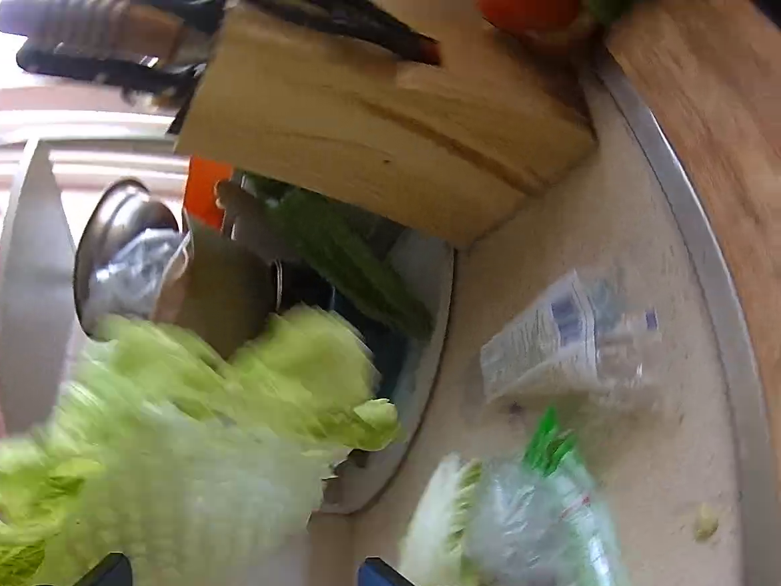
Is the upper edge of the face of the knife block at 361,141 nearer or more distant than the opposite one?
Nearer
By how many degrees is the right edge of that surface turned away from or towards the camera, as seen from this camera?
5° towards
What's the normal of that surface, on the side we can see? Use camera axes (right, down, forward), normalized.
(-0.07, 0.90, -0.42)
